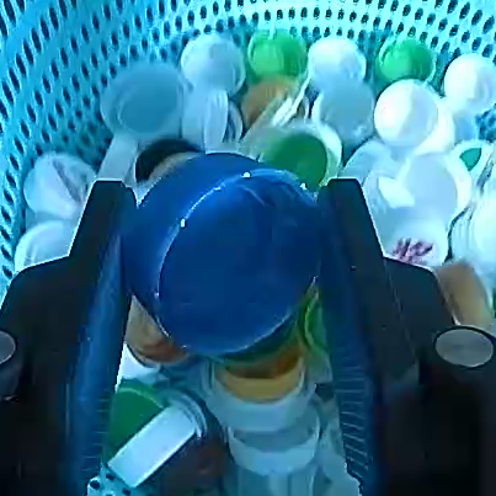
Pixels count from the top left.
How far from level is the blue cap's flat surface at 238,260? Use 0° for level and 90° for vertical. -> 47°
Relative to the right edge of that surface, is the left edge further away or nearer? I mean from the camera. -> nearer
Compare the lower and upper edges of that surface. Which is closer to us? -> the upper edge
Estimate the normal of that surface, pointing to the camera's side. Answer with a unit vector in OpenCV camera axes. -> (0.50, 0.38, -0.78)
